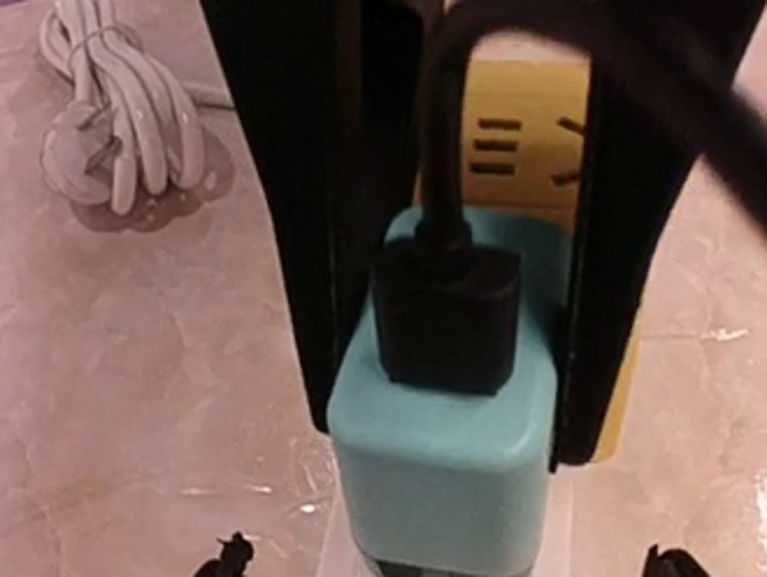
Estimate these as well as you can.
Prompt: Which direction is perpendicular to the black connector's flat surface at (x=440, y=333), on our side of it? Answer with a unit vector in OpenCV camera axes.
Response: x=-0.27, y=0.68, z=-0.68

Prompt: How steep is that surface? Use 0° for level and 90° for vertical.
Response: 86°

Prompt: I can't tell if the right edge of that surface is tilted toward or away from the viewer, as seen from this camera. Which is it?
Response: toward the viewer

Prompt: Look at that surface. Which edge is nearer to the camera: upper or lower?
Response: the upper edge

